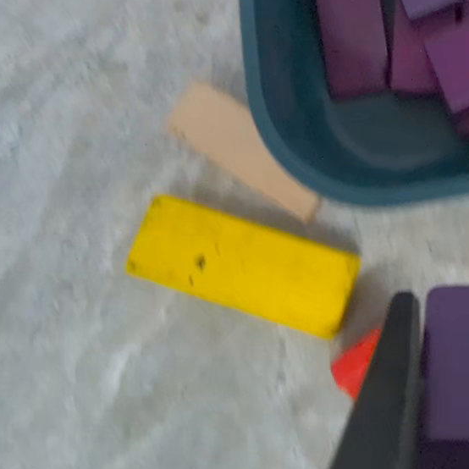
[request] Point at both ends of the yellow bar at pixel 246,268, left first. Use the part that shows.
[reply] 139,229 and 347,304
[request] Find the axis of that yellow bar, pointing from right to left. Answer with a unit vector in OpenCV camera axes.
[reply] [-0.88, -0.35, 0.32]
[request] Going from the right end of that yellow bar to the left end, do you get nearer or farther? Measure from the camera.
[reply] Farther.
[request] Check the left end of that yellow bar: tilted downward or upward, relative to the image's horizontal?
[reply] Up.
